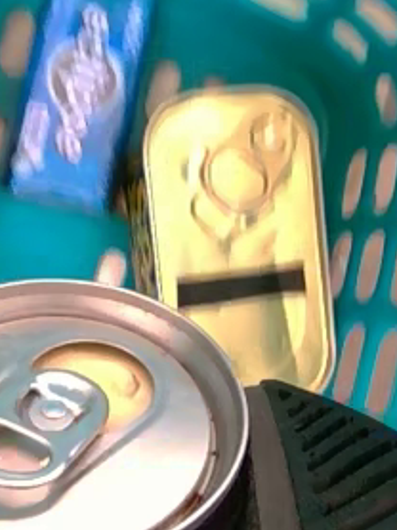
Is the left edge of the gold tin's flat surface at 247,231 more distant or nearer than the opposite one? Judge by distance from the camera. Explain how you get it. Normal (right, down, forward): (0.25, -0.03, -0.97)
Result: nearer
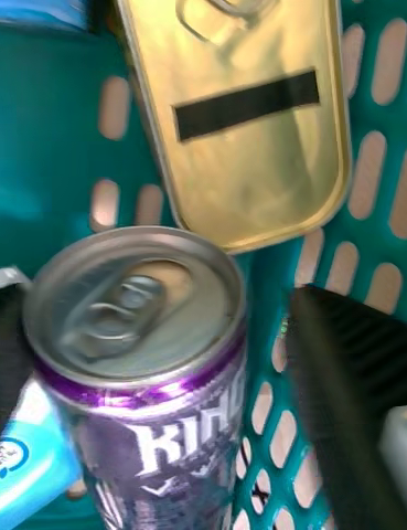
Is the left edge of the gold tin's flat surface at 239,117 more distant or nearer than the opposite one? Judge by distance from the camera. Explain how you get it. Normal (right, down, forward): (0.23, 0.34, -0.91)
Result: nearer
